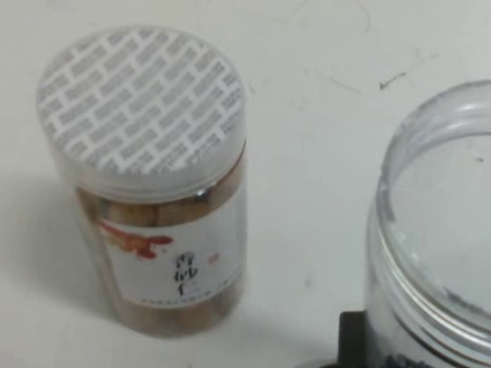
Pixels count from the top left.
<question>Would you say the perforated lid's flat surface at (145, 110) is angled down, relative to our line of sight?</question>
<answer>No.</answer>
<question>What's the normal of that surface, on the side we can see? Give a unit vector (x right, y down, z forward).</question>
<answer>(-0.01, -0.60, -0.80)</answer>
